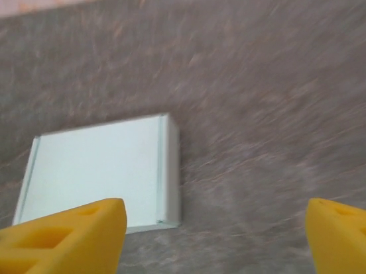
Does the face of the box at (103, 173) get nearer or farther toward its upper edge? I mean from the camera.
Farther
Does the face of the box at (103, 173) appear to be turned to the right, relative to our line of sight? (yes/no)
No
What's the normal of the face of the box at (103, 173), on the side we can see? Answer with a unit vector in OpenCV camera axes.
x=-0.32, y=-0.34, z=-0.88
